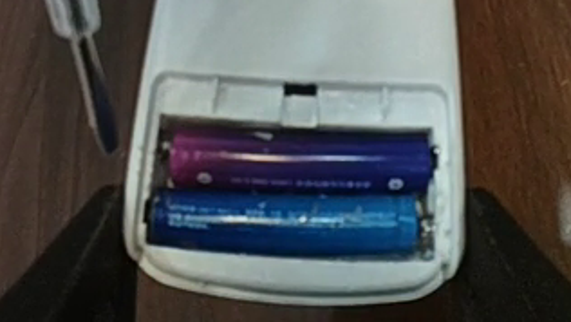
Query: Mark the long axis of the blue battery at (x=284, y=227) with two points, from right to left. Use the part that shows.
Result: (x=420, y=227) and (x=148, y=217)
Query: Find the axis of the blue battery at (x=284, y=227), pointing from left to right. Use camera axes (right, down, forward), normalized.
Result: [1.00, 0.03, -0.03]
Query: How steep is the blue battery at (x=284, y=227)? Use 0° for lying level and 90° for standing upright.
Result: 29 deg
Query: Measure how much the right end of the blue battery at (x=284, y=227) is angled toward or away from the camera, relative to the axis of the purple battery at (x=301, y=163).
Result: 1 deg away from the camera
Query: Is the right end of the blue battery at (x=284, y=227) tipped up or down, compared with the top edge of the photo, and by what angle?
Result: 2 deg down
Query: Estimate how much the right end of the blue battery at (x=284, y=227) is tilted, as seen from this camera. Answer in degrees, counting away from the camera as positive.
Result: -2
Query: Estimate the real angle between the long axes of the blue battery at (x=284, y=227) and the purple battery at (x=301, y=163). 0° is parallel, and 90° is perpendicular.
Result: 2 deg
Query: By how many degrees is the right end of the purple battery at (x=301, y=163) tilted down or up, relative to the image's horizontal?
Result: 3 deg down
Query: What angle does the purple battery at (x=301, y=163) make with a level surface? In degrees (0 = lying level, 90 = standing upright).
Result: 29 deg
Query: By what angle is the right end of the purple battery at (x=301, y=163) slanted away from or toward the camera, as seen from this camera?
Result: 1 deg toward the camera
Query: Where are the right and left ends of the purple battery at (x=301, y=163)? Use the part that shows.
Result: (x=434, y=166) and (x=168, y=151)
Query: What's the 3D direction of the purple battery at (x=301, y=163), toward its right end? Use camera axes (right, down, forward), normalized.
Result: [1.00, 0.07, -0.05]
